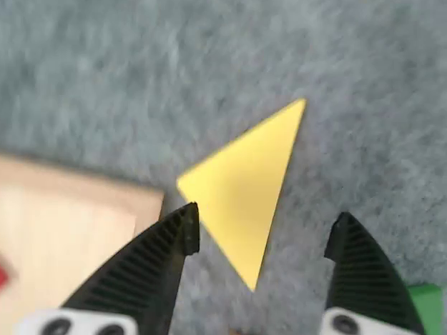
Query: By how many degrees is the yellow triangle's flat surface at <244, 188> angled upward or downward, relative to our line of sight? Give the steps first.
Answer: Normal (right, down, forward): [0.05, 0.23, -0.97]
Result: 17° down.
